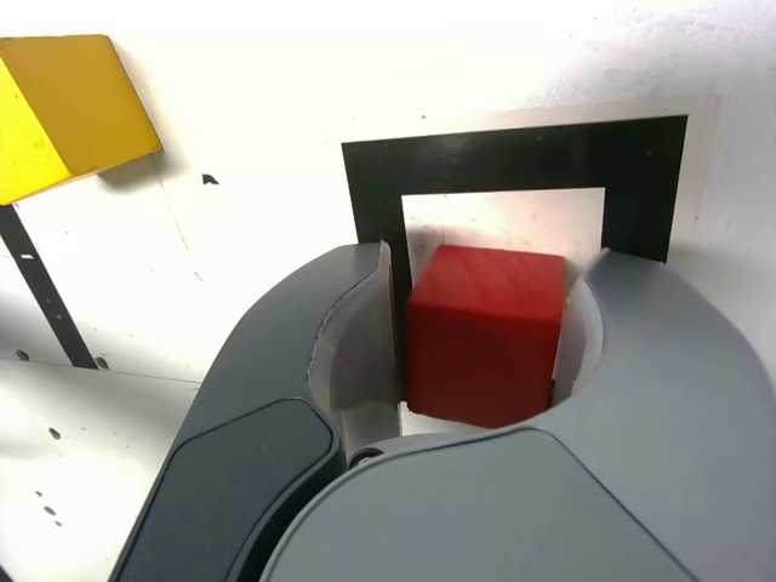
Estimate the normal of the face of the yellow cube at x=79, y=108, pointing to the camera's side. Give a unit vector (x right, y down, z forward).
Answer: x=0.90, y=-0.13, z=-0.42
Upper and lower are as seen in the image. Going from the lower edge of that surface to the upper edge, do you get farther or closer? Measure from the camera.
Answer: Farther.
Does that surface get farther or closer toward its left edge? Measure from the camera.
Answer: Closer.
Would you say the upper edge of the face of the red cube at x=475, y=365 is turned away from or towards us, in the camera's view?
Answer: Towards.
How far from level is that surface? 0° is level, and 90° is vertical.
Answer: 11°.
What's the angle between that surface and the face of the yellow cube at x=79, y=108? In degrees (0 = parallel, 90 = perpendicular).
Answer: 88°.
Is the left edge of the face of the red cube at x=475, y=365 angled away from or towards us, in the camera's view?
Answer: Away.
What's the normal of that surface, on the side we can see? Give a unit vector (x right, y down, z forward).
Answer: x=-0.34, y=0.30, z=-0.89
